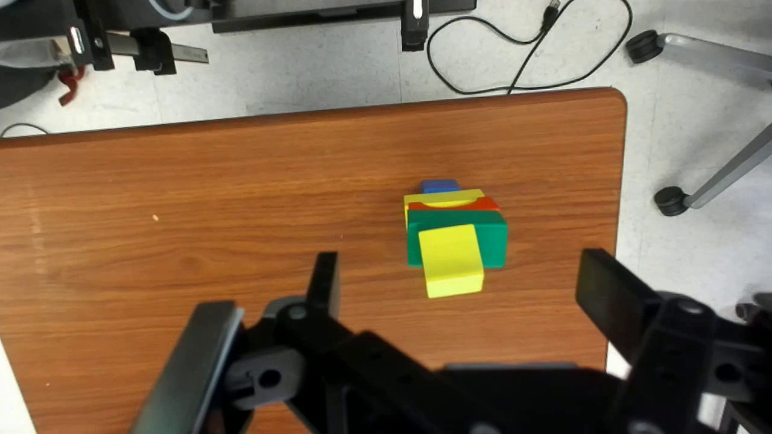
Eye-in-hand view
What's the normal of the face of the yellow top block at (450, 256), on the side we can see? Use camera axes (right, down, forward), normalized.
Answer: (-0.21, -0.50, -0.84)
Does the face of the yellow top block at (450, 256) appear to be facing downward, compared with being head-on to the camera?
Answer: No
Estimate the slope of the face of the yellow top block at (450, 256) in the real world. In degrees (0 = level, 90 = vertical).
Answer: 48 degrees
